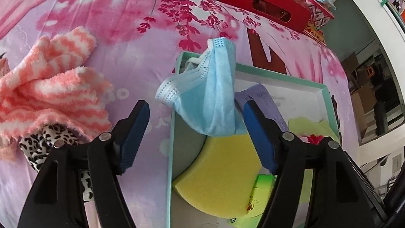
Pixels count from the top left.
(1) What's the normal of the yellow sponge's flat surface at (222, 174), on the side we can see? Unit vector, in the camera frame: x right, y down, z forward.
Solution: (0.35, -0.27, -0.90)
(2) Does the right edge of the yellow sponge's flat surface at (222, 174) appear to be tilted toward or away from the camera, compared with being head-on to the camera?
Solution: Away
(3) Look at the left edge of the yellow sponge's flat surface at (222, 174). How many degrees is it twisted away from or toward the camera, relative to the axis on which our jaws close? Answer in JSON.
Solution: {"direction": "toward", "degrees": 17}
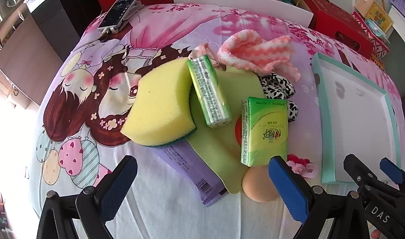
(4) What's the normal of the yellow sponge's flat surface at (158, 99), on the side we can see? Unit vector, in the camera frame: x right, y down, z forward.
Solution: (-0.37, -0.49, -0.79)
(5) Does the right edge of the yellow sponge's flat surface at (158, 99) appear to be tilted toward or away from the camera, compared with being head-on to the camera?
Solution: Toward
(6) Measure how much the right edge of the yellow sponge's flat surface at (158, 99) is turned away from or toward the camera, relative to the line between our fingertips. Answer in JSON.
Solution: {"direction": "toward", "degrees": 22}
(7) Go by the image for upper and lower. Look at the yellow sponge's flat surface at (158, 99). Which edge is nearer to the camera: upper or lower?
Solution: Lower
